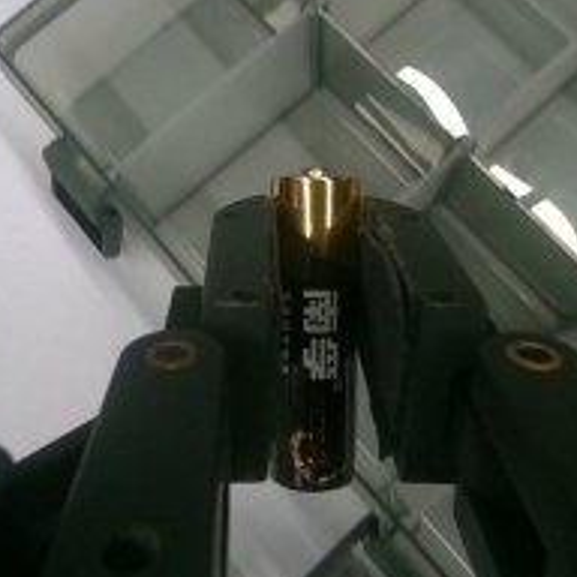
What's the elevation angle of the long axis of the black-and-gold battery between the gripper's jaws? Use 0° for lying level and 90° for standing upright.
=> 19°
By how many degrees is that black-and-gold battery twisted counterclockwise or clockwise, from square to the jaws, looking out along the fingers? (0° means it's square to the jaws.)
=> 0°
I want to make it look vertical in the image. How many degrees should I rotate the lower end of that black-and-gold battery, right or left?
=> Turn it right by 1°
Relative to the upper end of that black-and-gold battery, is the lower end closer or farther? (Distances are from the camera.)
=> Farther
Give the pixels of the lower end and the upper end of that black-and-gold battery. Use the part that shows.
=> (x=319, y=489) and (x=322, y=169)
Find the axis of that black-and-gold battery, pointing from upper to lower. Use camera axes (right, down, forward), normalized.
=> [-0.01, 0.98, 0.21]
